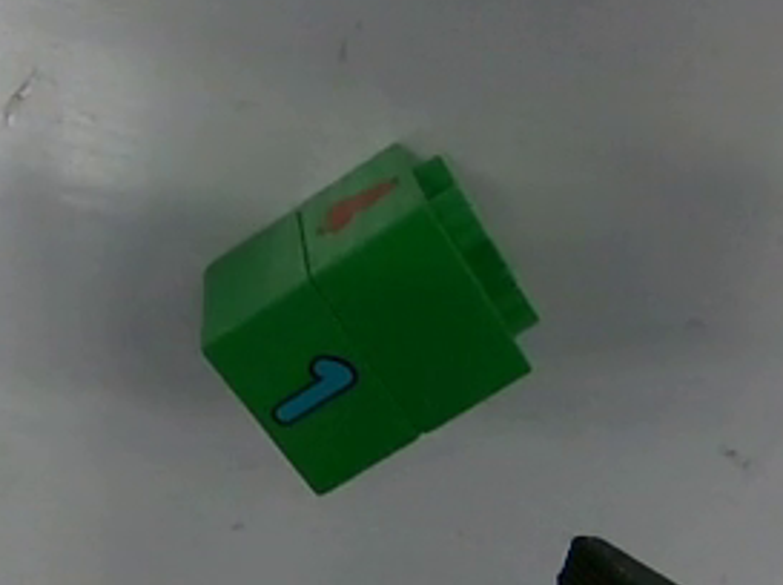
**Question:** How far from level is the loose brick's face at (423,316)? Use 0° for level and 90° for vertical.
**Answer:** 2°

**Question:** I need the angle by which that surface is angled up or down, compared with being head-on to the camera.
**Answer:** 23° down

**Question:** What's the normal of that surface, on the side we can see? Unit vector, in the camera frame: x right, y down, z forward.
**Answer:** x=0.11, y=0.36, z=-0.93

